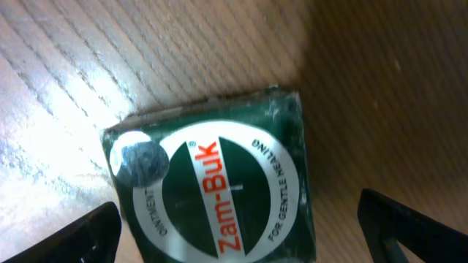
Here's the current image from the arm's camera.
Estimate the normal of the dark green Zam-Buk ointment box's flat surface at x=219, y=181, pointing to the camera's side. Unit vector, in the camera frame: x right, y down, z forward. (0.10, 0.24, -0.96)
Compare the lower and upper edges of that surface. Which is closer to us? The upper edge
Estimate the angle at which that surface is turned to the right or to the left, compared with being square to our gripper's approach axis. To the right by 6 deg
